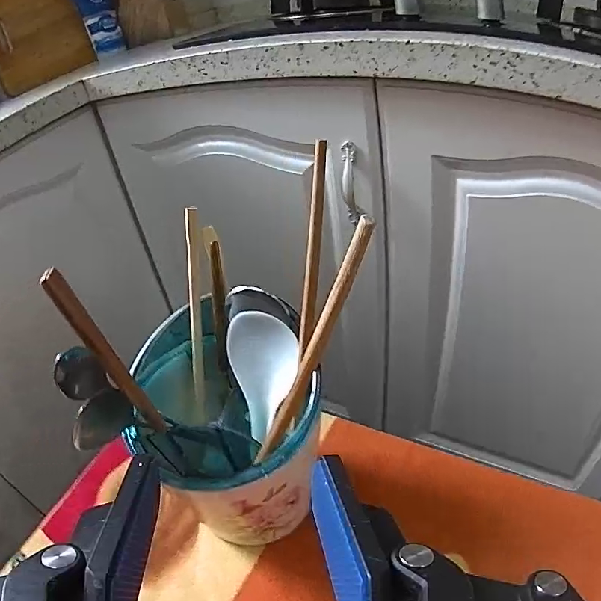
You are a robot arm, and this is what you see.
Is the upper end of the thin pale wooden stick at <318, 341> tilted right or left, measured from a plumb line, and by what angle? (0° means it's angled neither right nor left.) Right by 23 degrees
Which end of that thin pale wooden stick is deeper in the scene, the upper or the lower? Lower
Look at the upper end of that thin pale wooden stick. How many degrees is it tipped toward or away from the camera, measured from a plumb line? Toward by 4 degrees
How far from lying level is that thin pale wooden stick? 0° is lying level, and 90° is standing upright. 67 degrees
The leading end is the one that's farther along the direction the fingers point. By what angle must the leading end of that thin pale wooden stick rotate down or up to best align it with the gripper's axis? Turn it up by 57 degrees
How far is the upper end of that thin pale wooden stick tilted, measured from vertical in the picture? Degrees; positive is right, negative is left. 24
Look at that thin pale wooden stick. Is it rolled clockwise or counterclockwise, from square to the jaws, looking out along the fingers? Clockwise
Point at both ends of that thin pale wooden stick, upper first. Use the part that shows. <370, 217> and <262, 464>
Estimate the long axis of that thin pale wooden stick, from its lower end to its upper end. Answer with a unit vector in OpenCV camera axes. (0.27, -0.74, -0.61)
